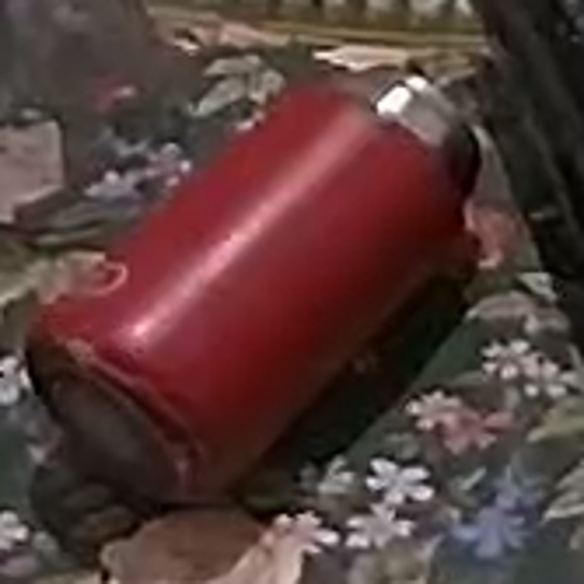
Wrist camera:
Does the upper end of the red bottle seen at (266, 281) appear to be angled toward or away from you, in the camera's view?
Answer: away
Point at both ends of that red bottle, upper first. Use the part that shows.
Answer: (441, 93) and (87, 462)
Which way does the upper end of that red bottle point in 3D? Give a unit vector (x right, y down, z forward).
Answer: (0.59, -0.67, 0.46)
